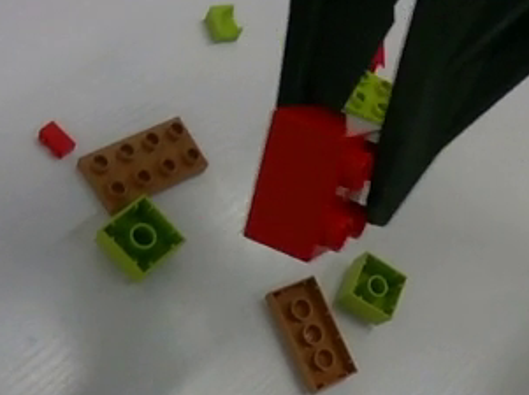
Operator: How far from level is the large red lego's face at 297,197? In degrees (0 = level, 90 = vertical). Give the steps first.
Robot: Normal (right, down, forward): (-0.38, 0.05, -0.93)
Up: (0.35, -0.38, -0.86)
Result: 50°
